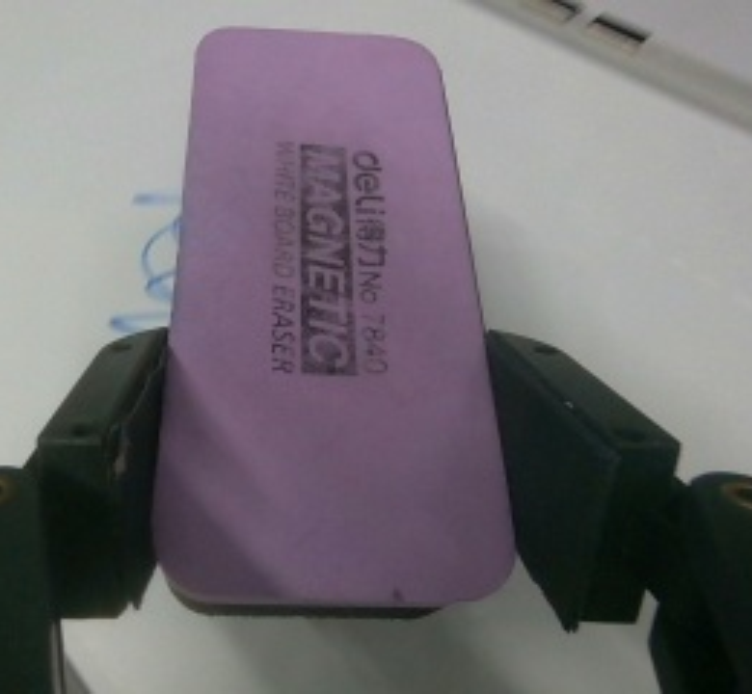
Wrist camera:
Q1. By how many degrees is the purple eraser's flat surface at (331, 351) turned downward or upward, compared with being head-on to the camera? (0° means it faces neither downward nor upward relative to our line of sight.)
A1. up by 25°

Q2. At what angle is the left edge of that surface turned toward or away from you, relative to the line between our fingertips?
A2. 0°

